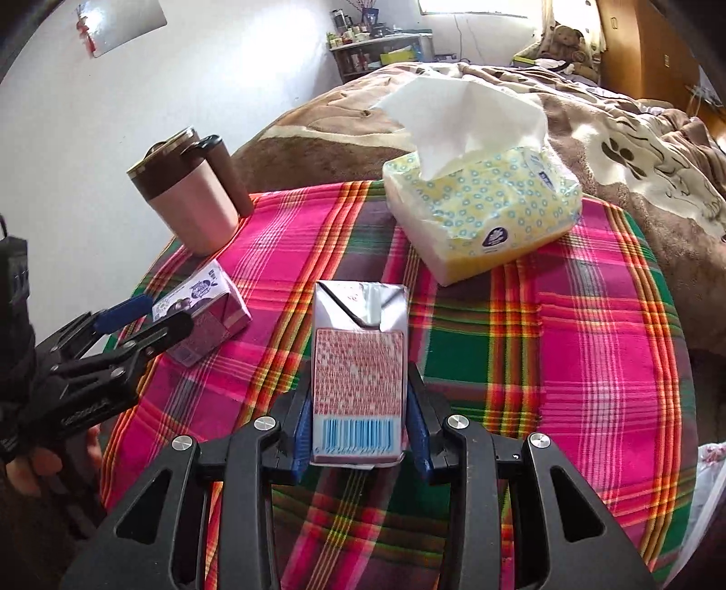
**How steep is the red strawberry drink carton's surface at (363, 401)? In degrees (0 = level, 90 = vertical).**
30°.

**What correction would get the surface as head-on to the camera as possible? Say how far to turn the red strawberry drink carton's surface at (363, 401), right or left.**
Turn it left by 3°.

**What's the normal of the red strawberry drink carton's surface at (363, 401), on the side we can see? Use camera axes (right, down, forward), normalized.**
x=0.06, y=-0.20, z=-0.98

